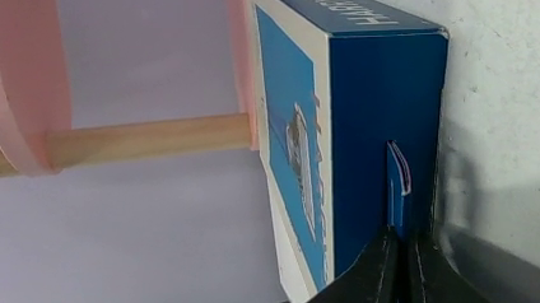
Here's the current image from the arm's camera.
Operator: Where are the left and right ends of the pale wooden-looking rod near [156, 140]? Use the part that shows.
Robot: [47, 151] and [250, 130]
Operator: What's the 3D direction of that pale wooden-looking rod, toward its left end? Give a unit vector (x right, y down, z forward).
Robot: [-0.98, 0.13, -0.15]
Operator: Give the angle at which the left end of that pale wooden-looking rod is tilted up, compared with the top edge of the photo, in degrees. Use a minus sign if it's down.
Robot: -6
